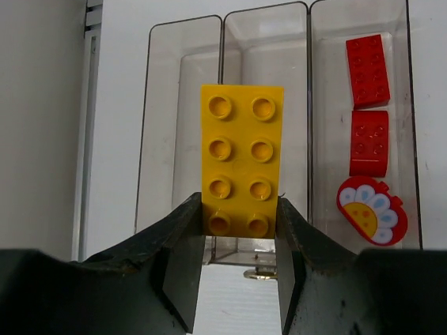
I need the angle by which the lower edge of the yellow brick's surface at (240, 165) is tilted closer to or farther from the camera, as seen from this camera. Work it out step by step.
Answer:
Normal (right, down, forward): (-0.10, 0.21, -0.97)
Result: 12 degrees farther from the camera
